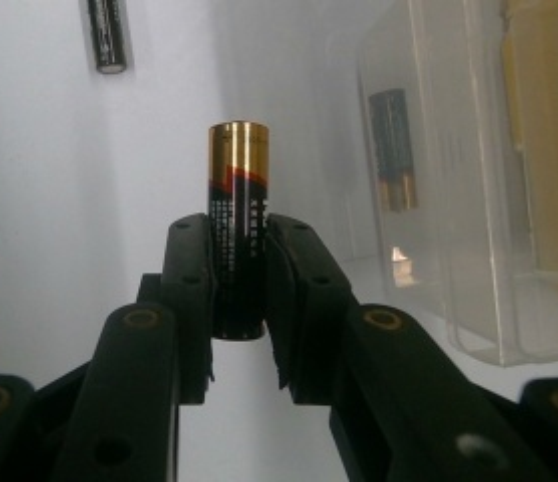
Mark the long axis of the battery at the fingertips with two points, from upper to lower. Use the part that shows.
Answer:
<240, 121> and <238, 338>
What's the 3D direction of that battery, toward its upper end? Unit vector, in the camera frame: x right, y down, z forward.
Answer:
(0.01, -1.00, -0.04)
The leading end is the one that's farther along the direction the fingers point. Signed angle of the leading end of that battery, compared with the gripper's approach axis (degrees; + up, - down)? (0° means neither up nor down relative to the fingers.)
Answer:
75
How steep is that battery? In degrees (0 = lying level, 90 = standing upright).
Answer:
2 degrees
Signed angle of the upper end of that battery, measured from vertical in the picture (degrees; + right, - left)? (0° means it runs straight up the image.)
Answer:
1
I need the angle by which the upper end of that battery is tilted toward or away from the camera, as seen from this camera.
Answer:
1 degree toward
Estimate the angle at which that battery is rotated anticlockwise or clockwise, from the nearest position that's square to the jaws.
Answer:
0 degrees
